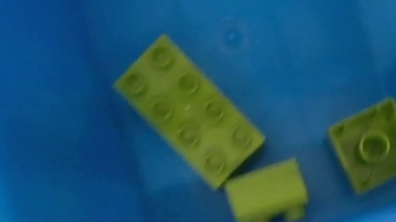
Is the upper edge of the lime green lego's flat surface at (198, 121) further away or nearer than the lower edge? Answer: Further away.
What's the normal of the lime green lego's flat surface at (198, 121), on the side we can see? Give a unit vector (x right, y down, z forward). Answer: (-0.23, -0.18, -0.96)
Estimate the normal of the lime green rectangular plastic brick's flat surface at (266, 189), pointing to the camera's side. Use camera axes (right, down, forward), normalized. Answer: (-0.21, -0.28, -0.93)
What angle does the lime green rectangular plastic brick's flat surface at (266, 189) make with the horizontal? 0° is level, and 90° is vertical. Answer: 6 degrees.
